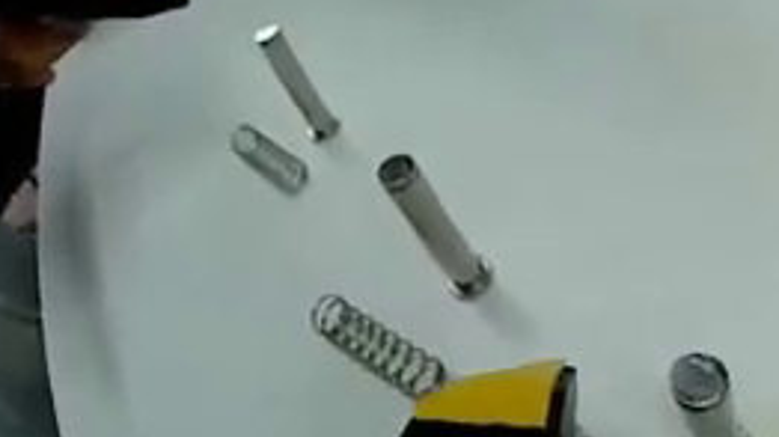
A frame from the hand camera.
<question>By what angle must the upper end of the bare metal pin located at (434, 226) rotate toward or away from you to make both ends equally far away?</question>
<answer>Turn it away from me by 46 deg.</answer>
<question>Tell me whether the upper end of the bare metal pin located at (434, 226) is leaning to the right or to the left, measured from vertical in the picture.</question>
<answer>To the left.</answer>
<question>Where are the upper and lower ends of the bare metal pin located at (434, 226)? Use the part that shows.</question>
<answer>(387, 159) and (482, 291)</answer>
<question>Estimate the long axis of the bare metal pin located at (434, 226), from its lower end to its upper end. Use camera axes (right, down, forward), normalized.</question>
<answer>(-0.46, -0.58, -0.67)</answer>
